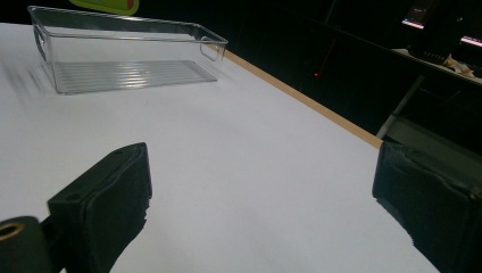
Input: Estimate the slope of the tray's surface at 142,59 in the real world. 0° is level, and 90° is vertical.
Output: 76 degrees
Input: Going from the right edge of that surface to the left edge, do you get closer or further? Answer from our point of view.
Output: closer
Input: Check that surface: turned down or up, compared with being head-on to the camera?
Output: down
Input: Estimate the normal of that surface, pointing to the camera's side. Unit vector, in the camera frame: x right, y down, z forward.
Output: x=0.57, y=0.74, z=-0.36
